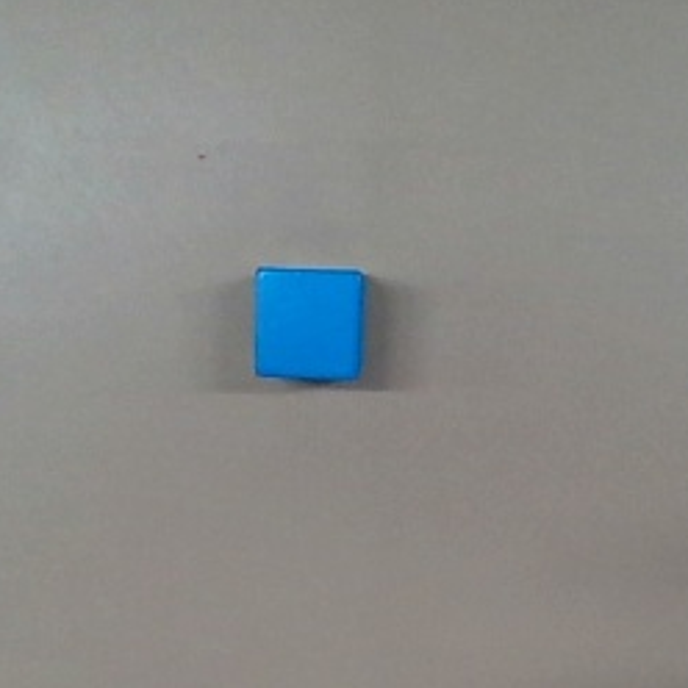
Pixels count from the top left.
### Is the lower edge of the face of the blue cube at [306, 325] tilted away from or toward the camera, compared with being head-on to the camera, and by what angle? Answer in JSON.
{"direction": "away", "degrees": 2}

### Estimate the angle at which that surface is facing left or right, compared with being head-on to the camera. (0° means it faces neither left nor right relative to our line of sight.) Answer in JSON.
{"direction": "left", "degrees": 4}

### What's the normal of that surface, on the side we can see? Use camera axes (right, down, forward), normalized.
(-0.03, 0.05, -1.00)

